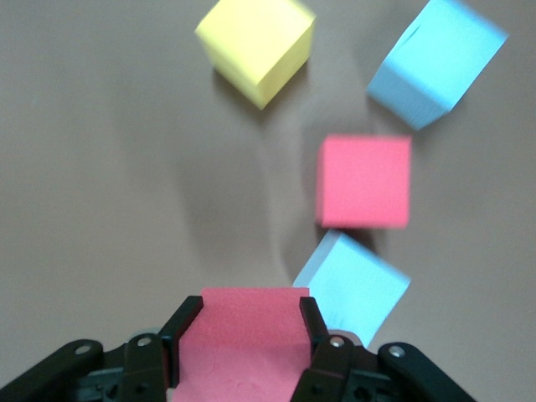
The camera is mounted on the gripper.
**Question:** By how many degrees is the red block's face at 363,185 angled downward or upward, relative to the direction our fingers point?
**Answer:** upward by 5°

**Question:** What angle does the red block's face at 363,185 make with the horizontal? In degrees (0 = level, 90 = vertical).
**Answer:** 1°

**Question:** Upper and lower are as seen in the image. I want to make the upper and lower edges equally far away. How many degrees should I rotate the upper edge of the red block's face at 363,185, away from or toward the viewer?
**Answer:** turn it toward the viewer by 3°

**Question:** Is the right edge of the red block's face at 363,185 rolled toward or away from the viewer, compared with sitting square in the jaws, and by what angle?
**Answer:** toward the viewer by 3°

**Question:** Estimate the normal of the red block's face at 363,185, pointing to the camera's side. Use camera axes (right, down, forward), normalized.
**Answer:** (-0.07, -0.01, -1.00)

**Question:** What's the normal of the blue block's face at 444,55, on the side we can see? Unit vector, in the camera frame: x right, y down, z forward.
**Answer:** (-0.07, 0.00, -1.00)

